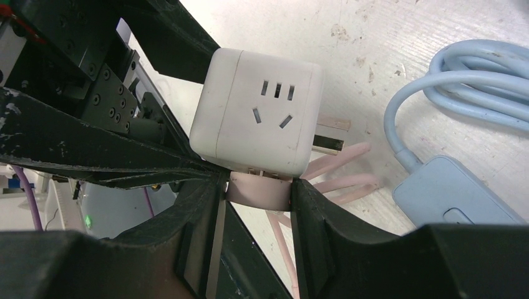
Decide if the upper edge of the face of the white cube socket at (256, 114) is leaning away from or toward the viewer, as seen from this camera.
away from the viewer

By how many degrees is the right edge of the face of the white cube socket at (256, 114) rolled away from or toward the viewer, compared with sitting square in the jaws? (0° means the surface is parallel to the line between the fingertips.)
4° toward the viewer

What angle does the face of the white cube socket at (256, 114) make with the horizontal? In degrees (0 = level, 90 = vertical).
41°

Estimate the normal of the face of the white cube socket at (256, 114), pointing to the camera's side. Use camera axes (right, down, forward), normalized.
x=-0.06, y=-0.18, z=-0.98

